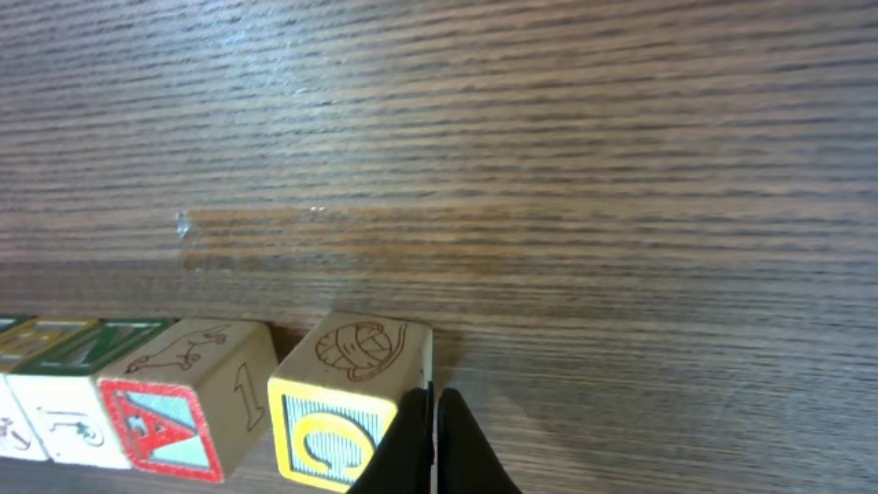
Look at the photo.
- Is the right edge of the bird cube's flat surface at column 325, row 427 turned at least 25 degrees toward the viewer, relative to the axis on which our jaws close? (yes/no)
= no
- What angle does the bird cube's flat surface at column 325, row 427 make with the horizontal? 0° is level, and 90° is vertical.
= 2 degrees
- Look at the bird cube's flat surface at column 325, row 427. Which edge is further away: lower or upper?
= lower
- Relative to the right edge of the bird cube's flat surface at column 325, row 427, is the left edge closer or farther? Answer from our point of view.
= farther
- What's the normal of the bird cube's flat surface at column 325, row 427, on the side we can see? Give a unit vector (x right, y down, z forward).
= x=-0.24, y=0.35, z=-0.90
